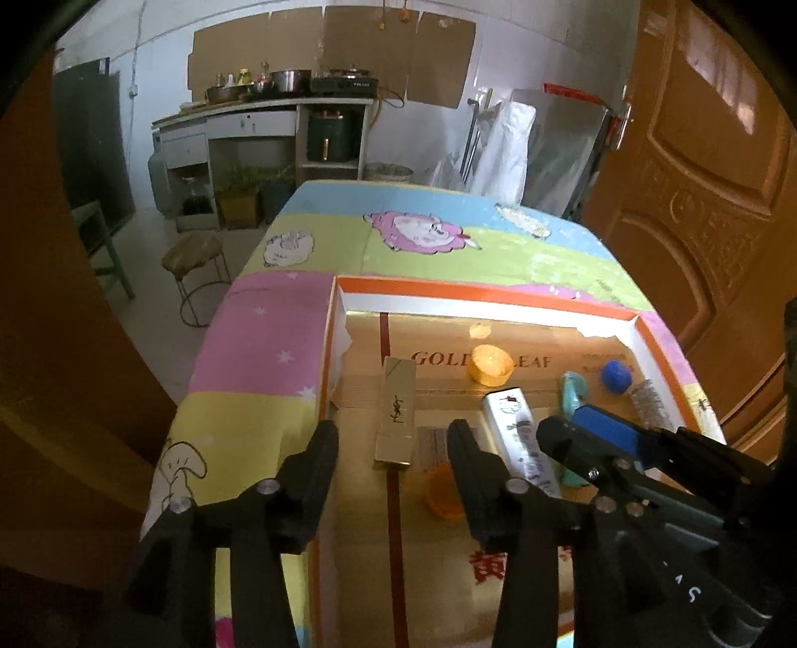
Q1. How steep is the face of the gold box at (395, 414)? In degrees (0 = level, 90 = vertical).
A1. 6 deg

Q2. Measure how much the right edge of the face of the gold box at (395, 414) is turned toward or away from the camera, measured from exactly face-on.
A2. Away by 7 deg

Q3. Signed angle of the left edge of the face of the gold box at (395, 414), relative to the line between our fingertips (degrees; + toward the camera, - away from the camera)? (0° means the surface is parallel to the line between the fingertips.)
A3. 5

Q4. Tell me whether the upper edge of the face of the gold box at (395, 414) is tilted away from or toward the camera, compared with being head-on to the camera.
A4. Away

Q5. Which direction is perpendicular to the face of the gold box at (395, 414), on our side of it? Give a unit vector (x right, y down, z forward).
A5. [0.11, -0.65, -0.76]

